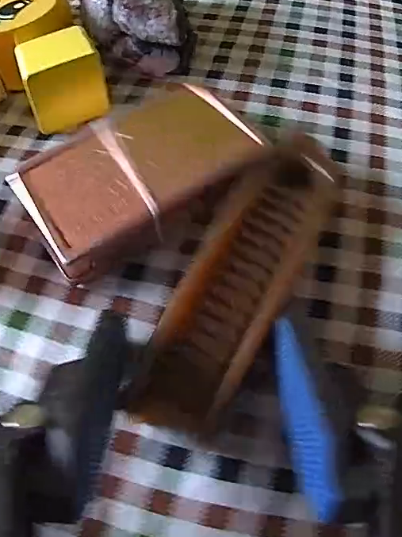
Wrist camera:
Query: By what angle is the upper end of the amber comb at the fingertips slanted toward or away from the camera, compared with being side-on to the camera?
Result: Away from the camera by 28 degrees.
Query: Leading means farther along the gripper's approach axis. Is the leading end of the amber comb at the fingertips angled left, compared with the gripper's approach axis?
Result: No.
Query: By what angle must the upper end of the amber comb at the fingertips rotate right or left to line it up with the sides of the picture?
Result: Turn it left by 29 degrees.
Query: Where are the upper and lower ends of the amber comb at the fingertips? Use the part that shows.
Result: <314, 139> and <157, 427>
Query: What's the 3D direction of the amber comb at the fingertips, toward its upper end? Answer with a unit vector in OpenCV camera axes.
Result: x=0.47, y=-0.78, z=0.42
